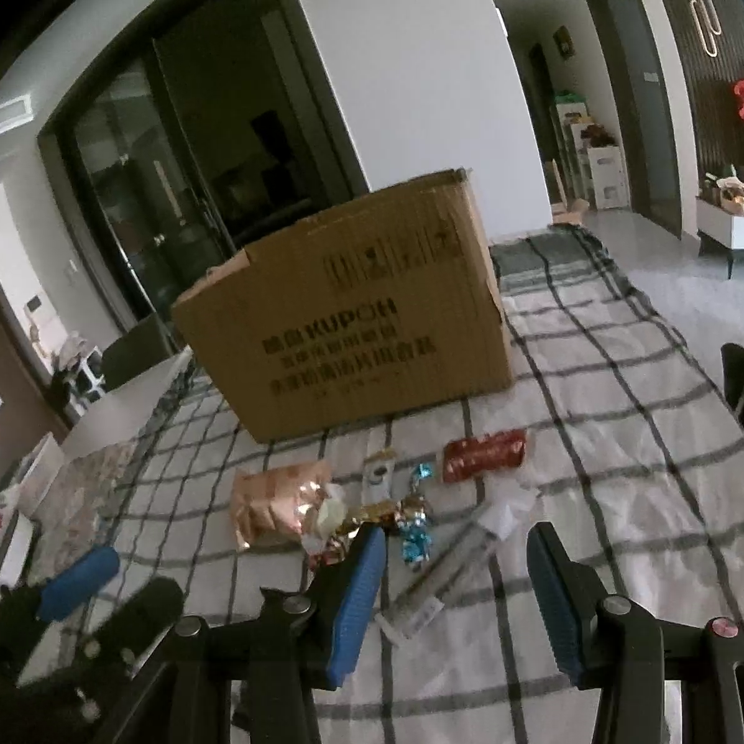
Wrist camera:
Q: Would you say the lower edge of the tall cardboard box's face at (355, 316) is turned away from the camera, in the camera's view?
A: yes
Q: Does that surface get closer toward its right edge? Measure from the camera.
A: yes
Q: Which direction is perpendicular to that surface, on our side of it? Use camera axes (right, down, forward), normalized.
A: (-0.15, 0.58, -0.80)
